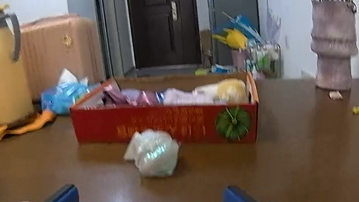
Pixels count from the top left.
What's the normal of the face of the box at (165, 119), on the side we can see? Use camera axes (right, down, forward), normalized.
(-0.16, 0.34, -0.93)
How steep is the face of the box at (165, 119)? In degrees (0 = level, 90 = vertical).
88°
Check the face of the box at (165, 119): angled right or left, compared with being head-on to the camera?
Left
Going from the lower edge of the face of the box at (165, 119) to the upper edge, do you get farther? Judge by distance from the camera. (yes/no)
No
